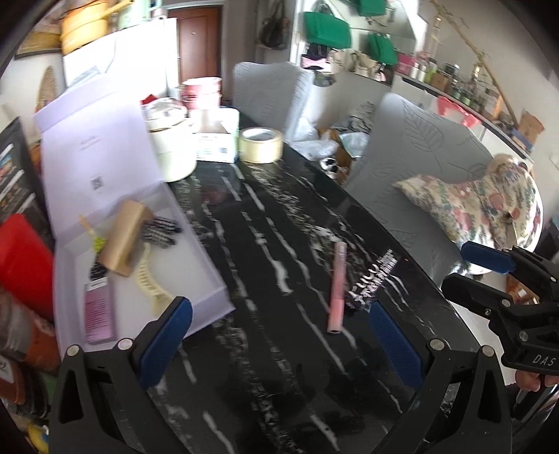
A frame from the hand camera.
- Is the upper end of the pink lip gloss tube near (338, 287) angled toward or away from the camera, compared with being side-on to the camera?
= away
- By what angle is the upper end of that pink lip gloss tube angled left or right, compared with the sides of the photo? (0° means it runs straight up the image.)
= right by 4 deg
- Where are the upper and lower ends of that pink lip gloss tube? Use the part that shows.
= (341, 241) and (333, 333)
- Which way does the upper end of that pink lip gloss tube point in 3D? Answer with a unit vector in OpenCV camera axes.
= (0.21, -0.71, 0.67)
